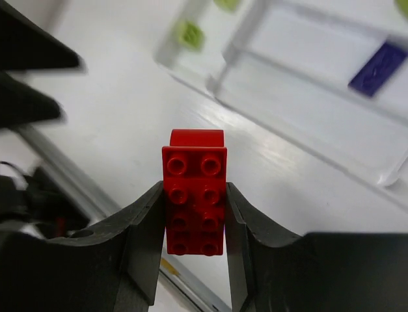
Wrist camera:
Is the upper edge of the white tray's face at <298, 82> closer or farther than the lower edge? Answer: Farther
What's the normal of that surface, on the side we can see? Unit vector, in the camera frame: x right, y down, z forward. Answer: x=-0.41, y=-0.11, z=-0.91
